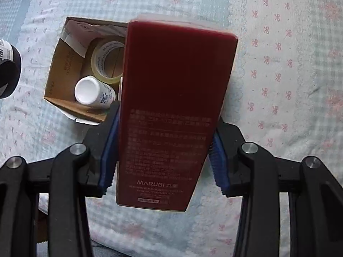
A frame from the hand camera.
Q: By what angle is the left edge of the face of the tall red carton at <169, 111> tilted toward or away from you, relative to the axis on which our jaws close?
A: Away by 4°
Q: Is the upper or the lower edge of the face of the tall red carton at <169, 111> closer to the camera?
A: Upper
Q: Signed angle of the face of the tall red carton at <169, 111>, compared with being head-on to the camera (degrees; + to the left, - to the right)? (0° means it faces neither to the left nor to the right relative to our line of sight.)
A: 2
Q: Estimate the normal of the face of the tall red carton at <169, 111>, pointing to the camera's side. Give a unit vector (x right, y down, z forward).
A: (-0.02, 0.54, -0.84)
